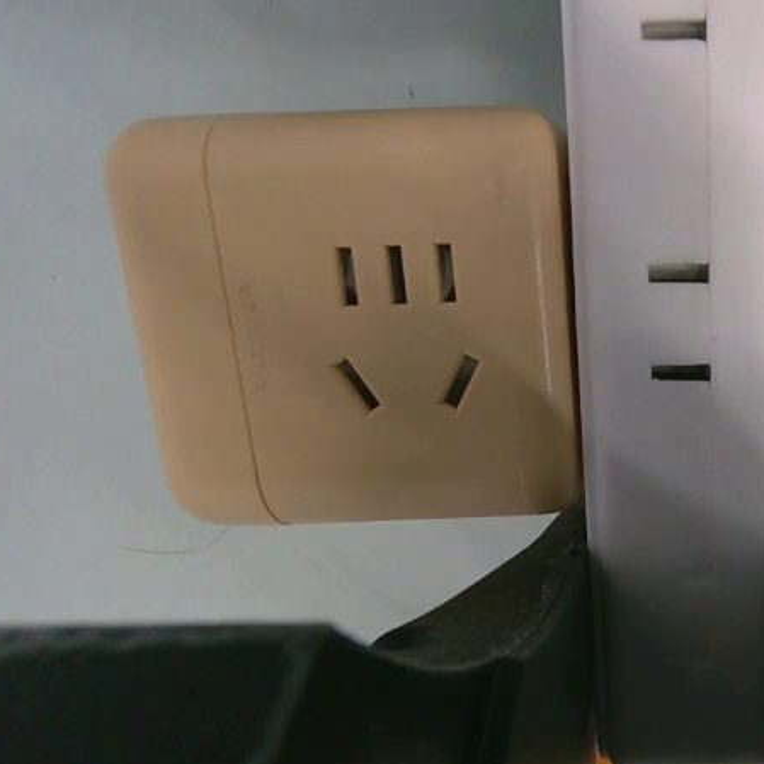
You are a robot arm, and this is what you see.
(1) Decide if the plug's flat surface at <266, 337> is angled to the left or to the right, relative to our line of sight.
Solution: left
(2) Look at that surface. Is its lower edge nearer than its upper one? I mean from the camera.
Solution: no
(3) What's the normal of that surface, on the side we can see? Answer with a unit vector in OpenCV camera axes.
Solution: [-0.35, 0.23, -0.91]
